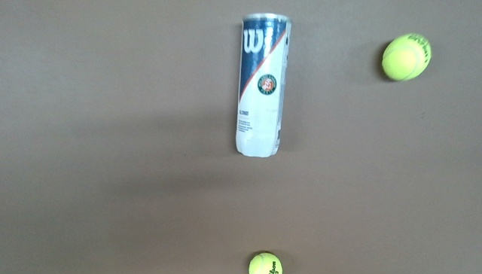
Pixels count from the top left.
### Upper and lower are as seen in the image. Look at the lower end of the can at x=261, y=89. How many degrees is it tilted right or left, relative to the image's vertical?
4° left.

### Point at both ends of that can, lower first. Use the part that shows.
x=257, y=156 and x=266, y=13

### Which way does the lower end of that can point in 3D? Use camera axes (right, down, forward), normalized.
x=-0.04, y=0.98, z=0.17

